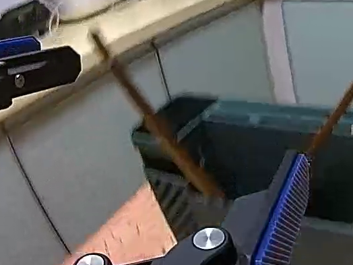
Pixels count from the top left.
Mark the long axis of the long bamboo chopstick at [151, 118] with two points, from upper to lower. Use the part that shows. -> [91, 29] and [219, 201]
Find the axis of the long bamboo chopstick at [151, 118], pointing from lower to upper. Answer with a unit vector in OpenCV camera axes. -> [-0.47, -0.61, -0.64]
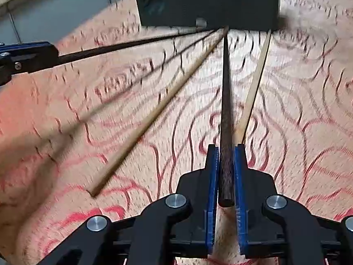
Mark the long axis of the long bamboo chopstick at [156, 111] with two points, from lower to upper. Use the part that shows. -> [90, 195] and [228, 30]
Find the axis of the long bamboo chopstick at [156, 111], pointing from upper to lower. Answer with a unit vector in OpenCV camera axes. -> [-0.49, 0.69, -0.53]
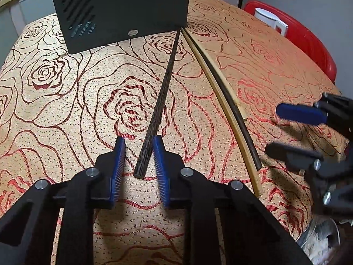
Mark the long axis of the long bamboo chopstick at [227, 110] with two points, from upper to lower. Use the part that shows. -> [180, 29] and [258, 196]
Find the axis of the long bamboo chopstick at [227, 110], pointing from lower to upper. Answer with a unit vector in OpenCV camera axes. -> [-0.22, -0.86, 0.47]
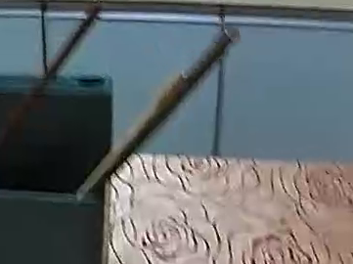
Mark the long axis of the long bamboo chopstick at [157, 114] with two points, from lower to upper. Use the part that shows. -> [77, 196] and [235, 29]
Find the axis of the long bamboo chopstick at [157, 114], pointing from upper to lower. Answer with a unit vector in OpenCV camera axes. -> [-0.62, 0.60, 0.50]
